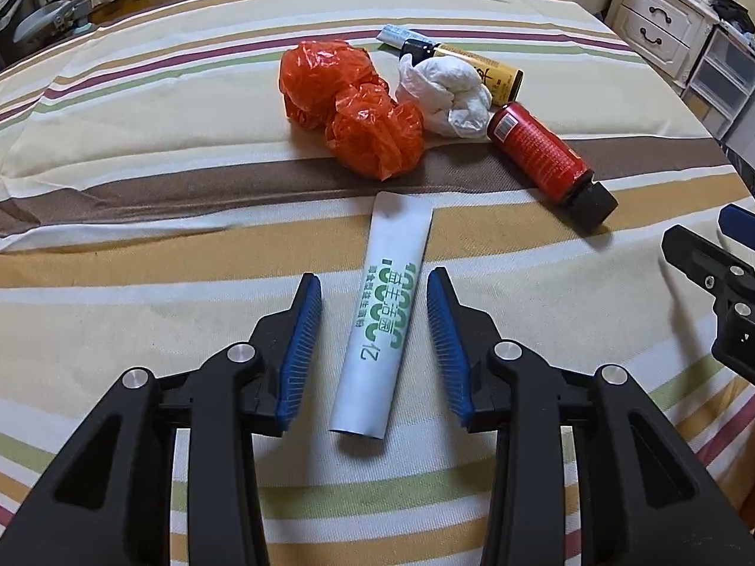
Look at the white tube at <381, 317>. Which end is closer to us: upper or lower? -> lower
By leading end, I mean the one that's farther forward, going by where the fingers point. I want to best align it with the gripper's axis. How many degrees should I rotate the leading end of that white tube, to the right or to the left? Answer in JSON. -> {"turn": "left", "degrees": 14}
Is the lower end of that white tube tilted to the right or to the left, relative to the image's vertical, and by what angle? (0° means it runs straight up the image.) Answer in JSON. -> {"direction": "left", "degrees": 12}
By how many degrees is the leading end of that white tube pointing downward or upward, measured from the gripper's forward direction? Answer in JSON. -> {"direction": "up", "degrees": 34}
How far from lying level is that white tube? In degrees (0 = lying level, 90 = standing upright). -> 3 deg
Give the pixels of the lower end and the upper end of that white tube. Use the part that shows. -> <355, 436> and <406, 195>
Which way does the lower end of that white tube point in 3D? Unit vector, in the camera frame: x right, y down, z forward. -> (-0.19, 0.87, -0.44)
